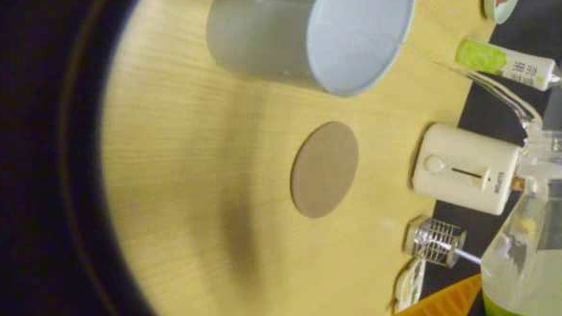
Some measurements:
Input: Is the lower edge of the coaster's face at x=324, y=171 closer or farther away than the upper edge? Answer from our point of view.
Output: farther away
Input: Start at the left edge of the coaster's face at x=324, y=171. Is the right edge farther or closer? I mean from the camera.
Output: farther
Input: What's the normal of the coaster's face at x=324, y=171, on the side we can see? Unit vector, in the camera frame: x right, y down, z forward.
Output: [0.62, 0.29, -0.73]
